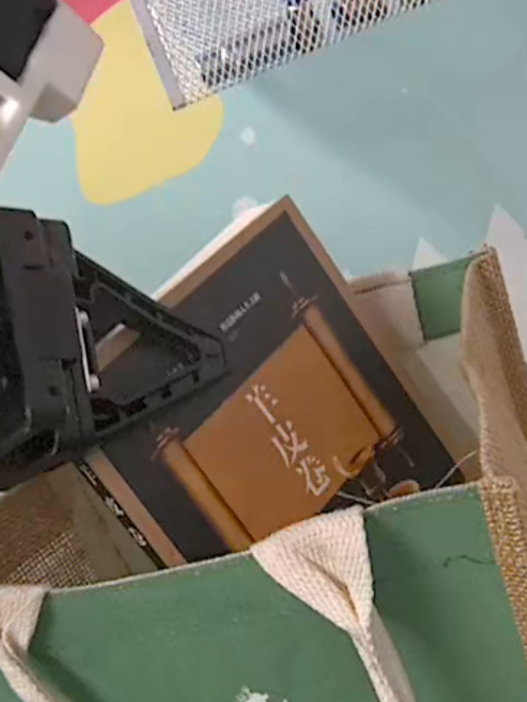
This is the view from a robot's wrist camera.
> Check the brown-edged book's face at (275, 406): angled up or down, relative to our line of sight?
up
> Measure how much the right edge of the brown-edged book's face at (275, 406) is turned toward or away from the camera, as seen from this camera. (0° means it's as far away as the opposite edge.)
away by 34°
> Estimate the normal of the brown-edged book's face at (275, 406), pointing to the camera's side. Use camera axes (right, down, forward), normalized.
(0.53, -0.31, -0.79)
